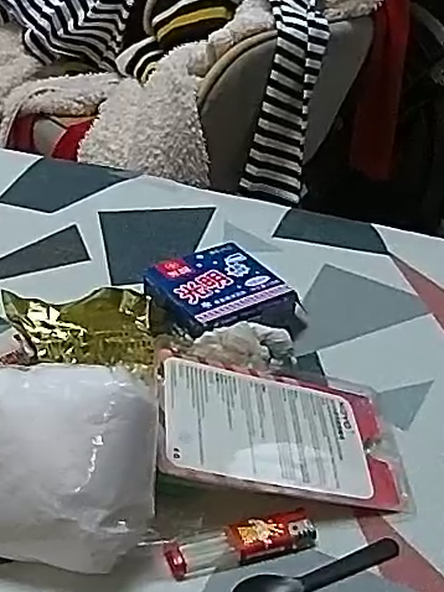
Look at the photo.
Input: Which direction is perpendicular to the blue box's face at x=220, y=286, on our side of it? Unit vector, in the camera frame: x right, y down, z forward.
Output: (0.07, -0.82, -0.57)
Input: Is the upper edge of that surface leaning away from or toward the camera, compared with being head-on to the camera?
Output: Away.
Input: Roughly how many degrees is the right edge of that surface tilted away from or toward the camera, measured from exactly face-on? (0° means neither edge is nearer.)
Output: Away by 7°.
